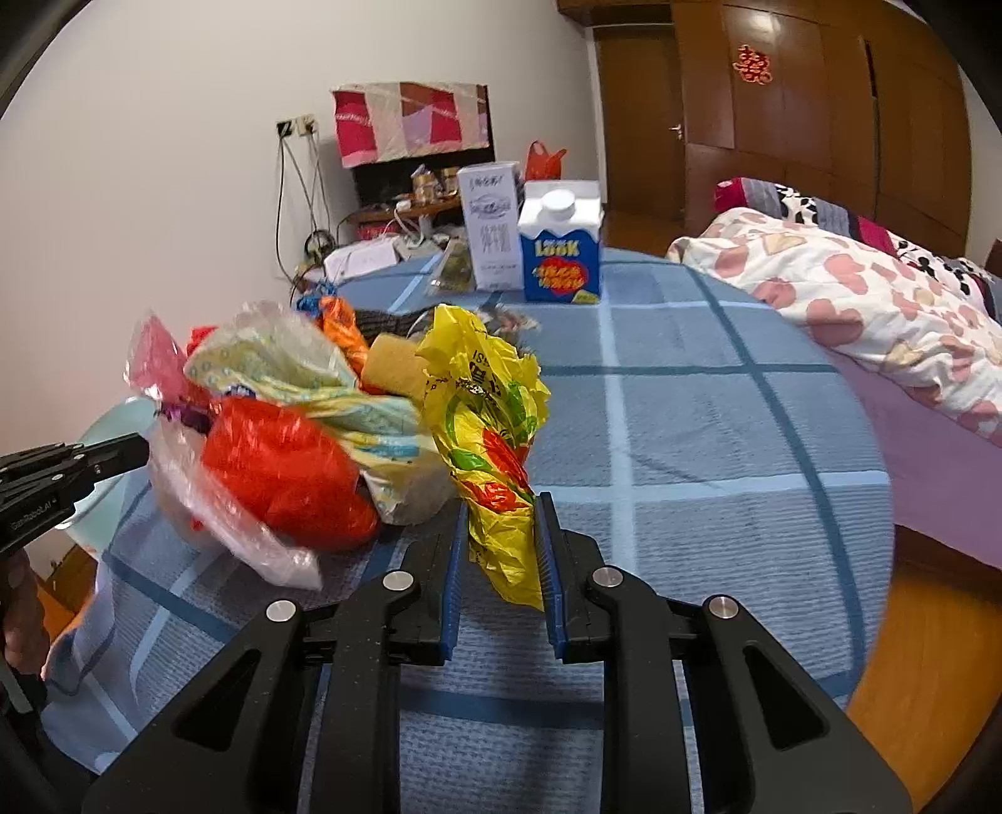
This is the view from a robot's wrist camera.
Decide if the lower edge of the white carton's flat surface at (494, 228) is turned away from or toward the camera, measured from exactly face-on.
away
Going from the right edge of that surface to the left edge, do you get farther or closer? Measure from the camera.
farther
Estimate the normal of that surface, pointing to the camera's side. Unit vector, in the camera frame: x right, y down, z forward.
[-0.22, 0.64, -0.74]
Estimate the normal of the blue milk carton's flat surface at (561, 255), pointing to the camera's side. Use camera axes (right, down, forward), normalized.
[-0.27, 0.60, -0.75]
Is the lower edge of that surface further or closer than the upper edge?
further
